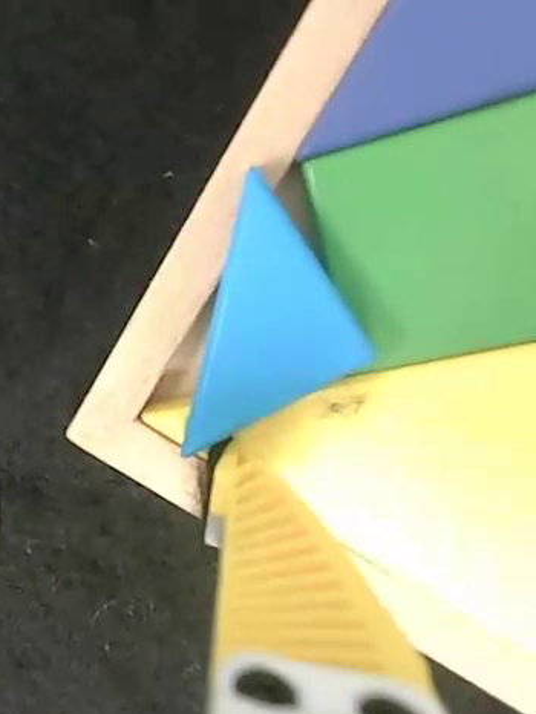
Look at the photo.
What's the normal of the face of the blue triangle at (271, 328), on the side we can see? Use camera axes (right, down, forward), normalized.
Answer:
[0.15, 0.28, -0.95]
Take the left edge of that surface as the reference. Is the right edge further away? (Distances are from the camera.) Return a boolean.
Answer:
True
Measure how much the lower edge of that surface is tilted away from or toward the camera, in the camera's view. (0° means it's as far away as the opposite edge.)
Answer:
Away by 14°.
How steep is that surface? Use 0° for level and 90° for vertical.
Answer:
6°.
